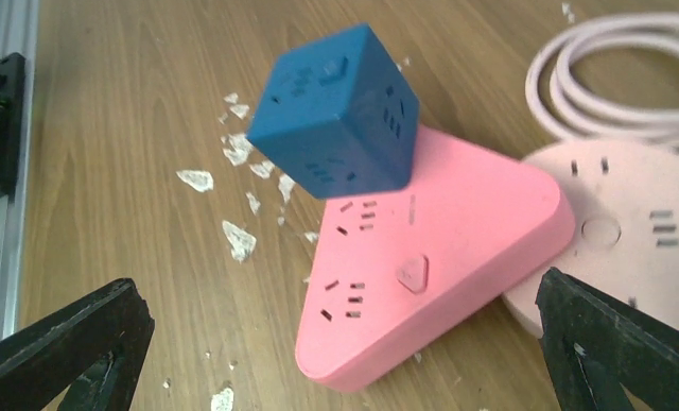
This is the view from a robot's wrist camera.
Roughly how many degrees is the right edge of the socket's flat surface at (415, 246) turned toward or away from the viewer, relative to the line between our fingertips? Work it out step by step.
Normal (right, down, forward): x=-0.53, y=-0.46, z=-0.71
Line between the fingertips: x=1.00, y=-0.01, z=-0.01
Result: Toward by 31°
